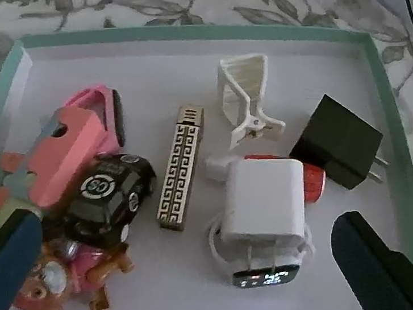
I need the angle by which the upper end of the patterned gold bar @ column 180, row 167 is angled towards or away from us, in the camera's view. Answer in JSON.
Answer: {"direction": "away", "degrees": 22}
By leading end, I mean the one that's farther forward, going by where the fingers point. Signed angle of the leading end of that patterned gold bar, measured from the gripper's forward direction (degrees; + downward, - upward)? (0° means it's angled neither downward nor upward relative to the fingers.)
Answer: -44
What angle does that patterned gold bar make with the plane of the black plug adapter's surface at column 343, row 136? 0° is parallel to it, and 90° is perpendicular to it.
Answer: 4°
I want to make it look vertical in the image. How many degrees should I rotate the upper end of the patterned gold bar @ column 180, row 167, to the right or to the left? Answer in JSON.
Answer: {"turn": "left", "degrees": 12}
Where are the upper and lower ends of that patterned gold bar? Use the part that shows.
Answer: column 193, row 106 and column 167, row 228
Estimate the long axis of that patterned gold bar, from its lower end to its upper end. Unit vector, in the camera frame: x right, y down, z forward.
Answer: x=0.16, y=-0.90, z=0.40
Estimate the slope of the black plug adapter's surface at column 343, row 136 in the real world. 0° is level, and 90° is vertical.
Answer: 6°
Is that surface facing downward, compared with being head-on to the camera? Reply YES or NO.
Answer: NO
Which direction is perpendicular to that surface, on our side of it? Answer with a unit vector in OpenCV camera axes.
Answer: x=0.06, y=-0.32, z=-0.94
